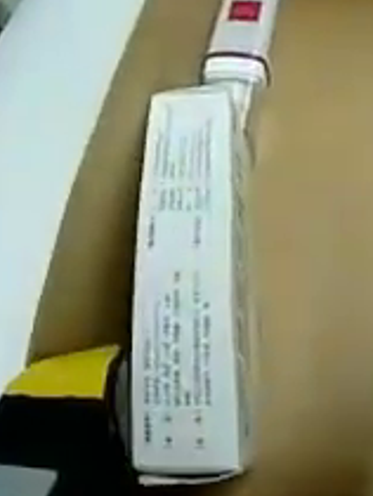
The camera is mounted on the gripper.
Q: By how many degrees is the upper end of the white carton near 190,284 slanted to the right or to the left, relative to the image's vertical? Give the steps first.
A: Ends: upper 200,84; lower 191,482
Result: 1° to the right
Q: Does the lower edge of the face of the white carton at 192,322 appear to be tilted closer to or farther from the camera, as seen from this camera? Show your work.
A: Normal (right, down, forward): x=-0.18, y=-0.38, z=-0.91
Result: closer to the camera
